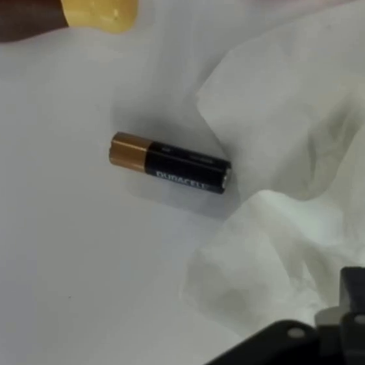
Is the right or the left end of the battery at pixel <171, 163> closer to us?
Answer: right
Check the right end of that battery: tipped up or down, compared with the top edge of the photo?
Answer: down
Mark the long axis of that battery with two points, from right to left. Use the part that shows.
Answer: <228, 181> and <109, 145>
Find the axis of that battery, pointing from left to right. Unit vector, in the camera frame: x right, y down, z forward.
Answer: [0.93, 0.28, -0.23]
